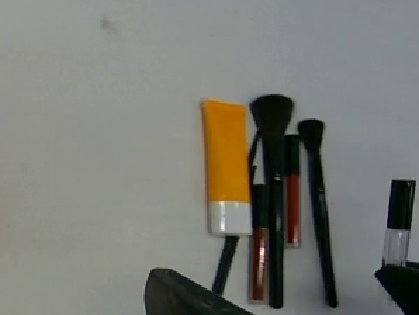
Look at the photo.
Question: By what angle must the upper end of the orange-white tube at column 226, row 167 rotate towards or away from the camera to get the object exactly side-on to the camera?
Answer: Turn it towards the camera by 18°

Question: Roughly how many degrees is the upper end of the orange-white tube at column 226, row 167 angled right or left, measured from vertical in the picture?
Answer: Left by 3°

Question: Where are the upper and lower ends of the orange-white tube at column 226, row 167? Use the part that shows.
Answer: column 222, row 98 and column 230, row 236

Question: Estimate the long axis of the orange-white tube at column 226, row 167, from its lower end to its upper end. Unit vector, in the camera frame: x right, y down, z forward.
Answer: (-0.06, -0.95, 0.32)

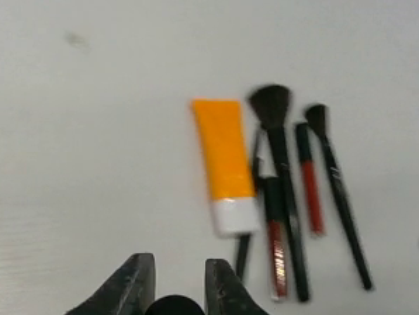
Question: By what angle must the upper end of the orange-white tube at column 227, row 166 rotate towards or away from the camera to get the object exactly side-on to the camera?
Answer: Turn it towards the camera by 22°

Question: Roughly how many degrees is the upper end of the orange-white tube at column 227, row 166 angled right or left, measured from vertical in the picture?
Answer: Left by 7°

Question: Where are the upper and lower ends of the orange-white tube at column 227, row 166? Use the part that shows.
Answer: column 218, row 96 and column 235, row 235

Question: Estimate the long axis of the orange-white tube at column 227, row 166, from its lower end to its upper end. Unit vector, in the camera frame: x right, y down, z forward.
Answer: (-0.10, -0.92, 0.38)

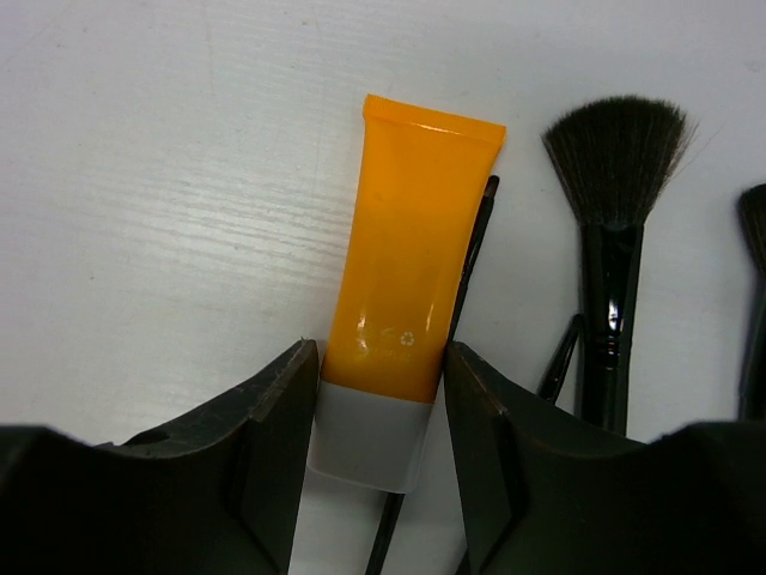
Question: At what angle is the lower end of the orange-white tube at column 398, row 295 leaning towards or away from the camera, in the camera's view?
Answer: 0°

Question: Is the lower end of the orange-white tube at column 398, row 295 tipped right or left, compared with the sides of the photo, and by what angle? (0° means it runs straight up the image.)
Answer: Left by 12°

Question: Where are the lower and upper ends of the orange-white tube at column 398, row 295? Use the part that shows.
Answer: column 358, row 484 and column 437, row 108

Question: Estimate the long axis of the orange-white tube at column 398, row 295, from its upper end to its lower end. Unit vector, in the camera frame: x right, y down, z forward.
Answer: (-0.21, 0.98, -0.01)

